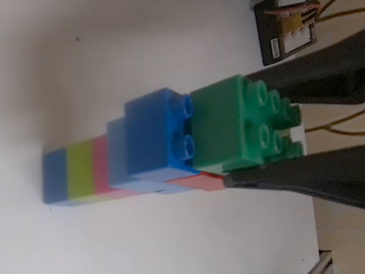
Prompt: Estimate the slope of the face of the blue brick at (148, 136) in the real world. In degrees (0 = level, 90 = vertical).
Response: 83 degrees

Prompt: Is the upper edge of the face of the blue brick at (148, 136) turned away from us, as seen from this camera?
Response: Yep

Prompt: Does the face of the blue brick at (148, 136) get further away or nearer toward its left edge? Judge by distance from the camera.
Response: Further away

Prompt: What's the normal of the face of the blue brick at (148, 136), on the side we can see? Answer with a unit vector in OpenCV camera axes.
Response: x=-0.56, y=-0.14, z=-0.81

